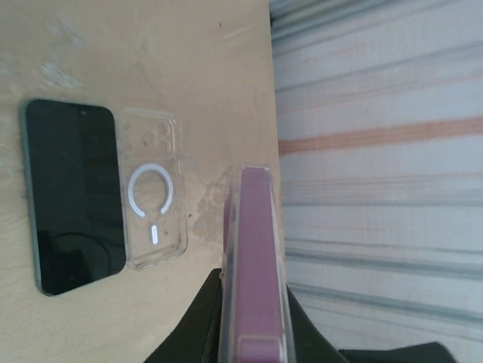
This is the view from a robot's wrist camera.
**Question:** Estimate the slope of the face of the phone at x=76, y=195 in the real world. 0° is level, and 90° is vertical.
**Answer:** 1°.

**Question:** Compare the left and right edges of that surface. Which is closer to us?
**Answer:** Left.

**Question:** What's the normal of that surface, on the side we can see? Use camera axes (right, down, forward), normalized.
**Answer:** [0.82, -0.02, -0.57]

